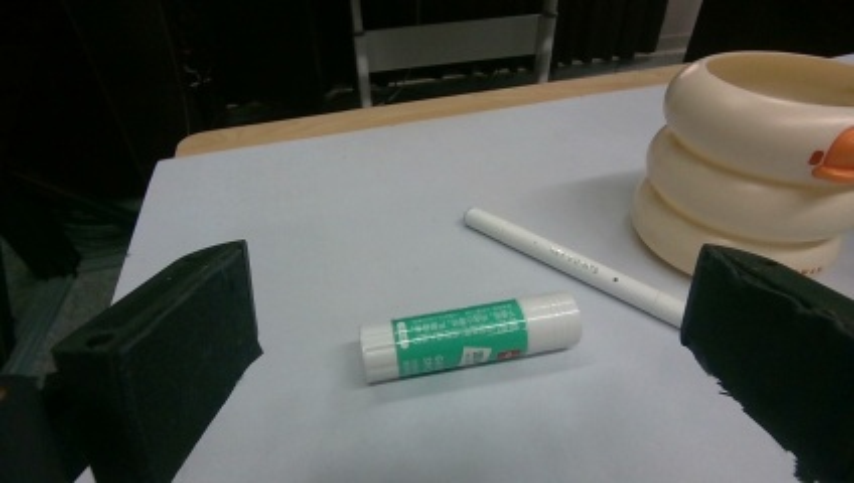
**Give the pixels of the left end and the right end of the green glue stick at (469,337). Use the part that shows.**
(362,356) and (579,316)

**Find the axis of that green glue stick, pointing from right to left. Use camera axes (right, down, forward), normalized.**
[-0.98, 0.16, -0.12]

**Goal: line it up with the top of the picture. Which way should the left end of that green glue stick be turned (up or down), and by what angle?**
Turn it up by 11°.

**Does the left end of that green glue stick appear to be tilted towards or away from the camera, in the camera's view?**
Towards the camera.

